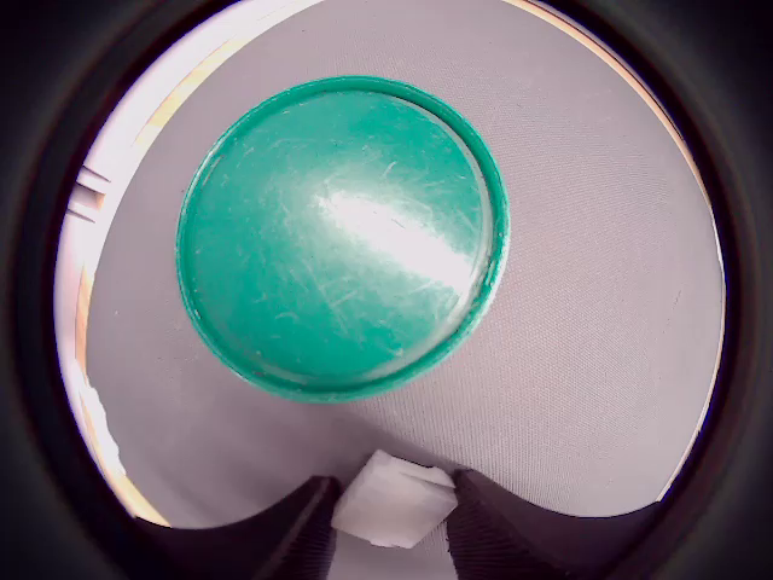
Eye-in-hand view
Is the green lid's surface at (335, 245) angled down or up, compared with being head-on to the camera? up
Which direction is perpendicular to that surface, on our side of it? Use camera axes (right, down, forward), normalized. x=0.00, y=-0.09, z=-1.00
